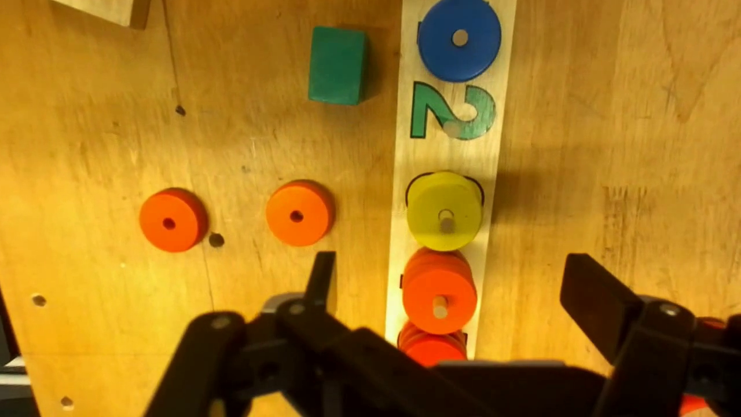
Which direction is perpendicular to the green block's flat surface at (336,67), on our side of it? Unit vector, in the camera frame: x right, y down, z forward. [-0.06, 0.28, -0.96]
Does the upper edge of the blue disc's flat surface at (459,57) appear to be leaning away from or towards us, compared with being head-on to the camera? towards
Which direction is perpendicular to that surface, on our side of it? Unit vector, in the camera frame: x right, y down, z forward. [-0.09, 0.48, -0.87]
